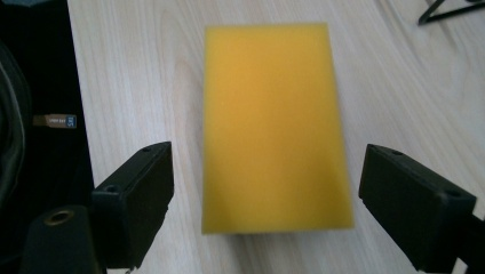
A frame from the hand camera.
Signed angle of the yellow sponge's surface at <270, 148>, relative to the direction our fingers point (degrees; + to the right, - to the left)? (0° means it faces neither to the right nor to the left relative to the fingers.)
-1

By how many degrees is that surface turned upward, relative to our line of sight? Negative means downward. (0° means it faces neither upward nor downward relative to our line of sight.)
11

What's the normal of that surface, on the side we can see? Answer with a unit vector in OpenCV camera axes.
(-0.01, -0.24, -0.97)

